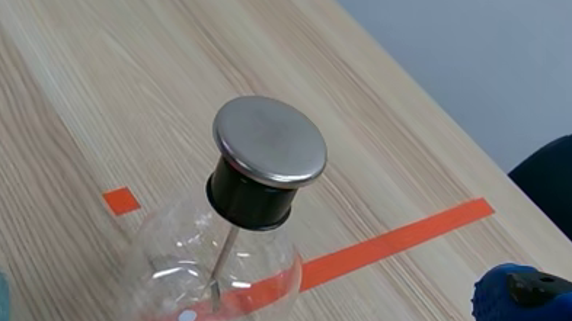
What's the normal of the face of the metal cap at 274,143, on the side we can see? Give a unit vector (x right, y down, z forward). [0.32, -0.69, -0.65]
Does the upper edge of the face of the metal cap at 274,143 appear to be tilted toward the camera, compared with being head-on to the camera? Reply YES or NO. NO
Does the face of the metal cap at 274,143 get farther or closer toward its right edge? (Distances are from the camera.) Farther
